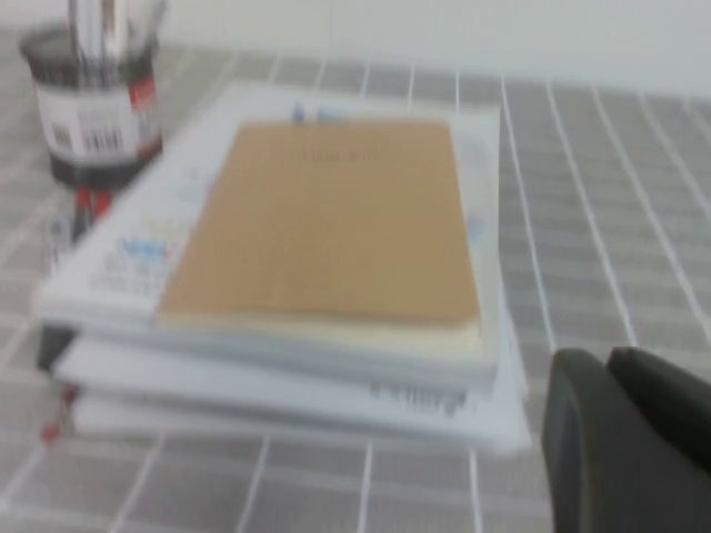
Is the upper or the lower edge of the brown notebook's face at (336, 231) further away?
Upper.
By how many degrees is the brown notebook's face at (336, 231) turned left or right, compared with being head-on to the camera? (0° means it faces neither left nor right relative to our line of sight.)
Right by 1°.
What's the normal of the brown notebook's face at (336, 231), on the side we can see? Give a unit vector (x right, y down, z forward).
x=0.03, y=-0.77, z=-0.64
